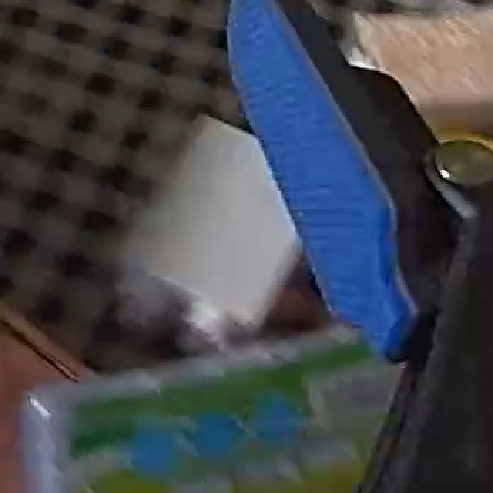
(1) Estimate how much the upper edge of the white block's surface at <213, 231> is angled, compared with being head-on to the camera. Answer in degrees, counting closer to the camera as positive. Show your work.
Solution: Normal (right, down, forward): x=0.12, y=-0.34, z=-0.93
Result: -21
